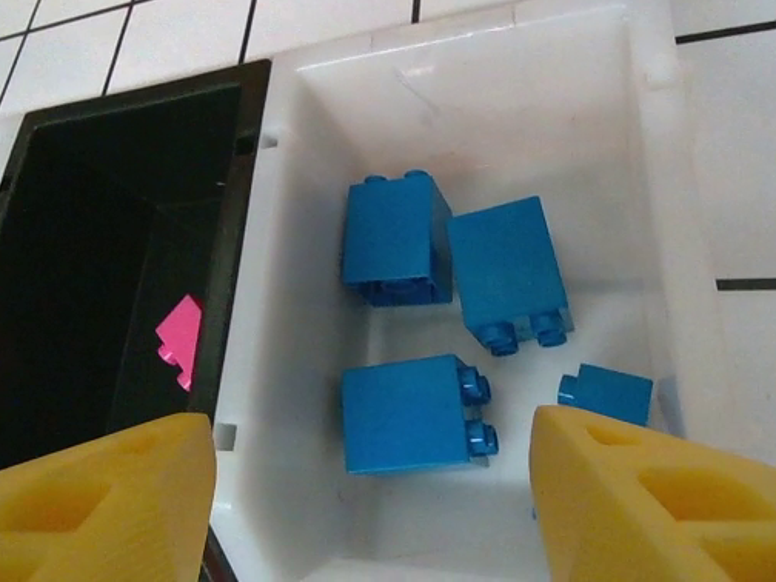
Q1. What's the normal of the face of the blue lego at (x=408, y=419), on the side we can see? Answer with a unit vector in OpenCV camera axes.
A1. [-0.35, -0.30, -0.89]

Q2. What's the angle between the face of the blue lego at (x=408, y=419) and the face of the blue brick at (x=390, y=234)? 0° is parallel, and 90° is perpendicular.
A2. 2°.

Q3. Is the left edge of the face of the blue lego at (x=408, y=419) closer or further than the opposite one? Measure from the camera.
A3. Further.

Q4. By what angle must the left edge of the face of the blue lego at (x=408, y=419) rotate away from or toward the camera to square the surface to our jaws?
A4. Turn it 22° toward the camera.

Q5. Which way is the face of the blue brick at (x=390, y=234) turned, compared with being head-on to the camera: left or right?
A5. Left.

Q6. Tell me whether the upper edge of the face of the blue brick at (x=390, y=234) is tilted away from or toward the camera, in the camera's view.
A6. Away.

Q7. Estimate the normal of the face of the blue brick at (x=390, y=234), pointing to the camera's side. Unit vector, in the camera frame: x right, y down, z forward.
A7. [-0.32, -0.31, -0.90]

